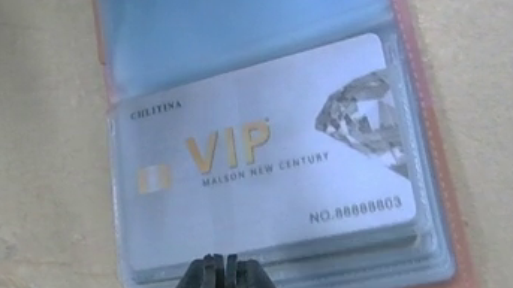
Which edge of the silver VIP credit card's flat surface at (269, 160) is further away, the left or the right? Left.
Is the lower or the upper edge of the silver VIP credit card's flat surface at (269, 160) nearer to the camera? Lower.
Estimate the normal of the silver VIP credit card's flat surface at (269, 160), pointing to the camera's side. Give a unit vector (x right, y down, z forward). [-0.34, -0.19, -0.92]
